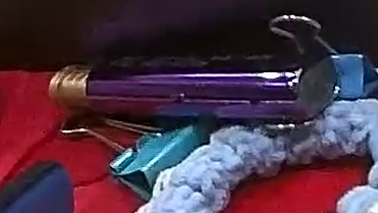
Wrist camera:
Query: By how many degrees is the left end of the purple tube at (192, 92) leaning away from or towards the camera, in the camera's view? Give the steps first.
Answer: Ends: left (49, 85); right (336, 96)
Axis, right to left (right, down, forward): x=-0.80, y=-0.04, z=0.59
Result: 38° away
